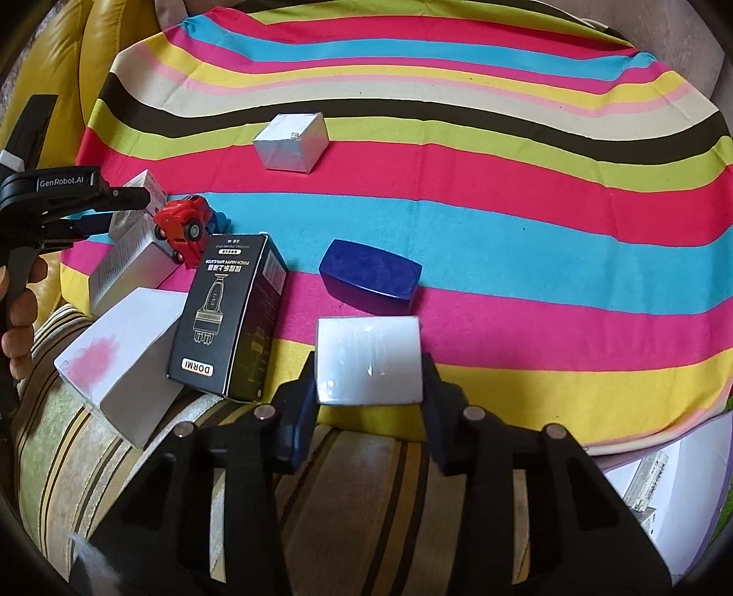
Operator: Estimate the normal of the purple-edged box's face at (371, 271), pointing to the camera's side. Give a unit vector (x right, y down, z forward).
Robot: x=-0.11, y=-0.32, z=-0.94
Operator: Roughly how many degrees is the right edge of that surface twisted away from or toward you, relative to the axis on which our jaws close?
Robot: 6° toward me
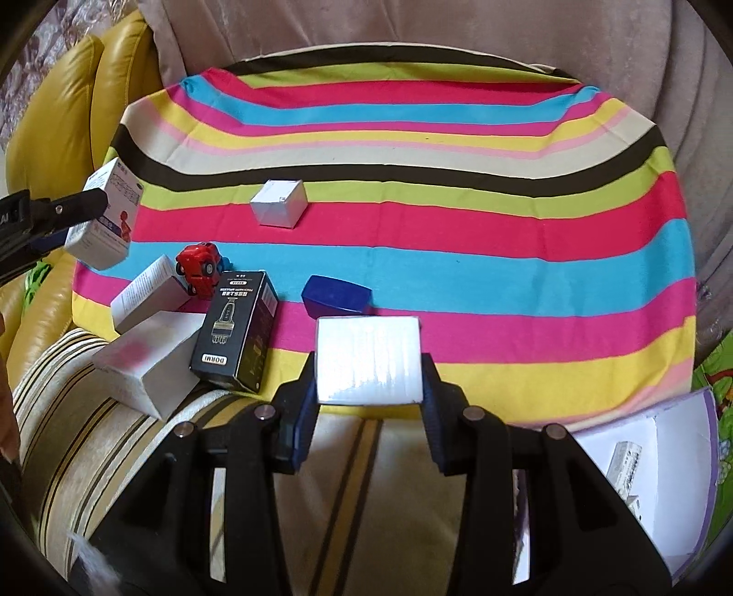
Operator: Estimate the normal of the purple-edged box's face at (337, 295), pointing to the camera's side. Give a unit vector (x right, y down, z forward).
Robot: x=-0.08, y=-0.48, z=-0.87
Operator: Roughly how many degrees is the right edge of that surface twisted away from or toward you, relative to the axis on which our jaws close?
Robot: 4° toward me
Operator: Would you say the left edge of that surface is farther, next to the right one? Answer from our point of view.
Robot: yep
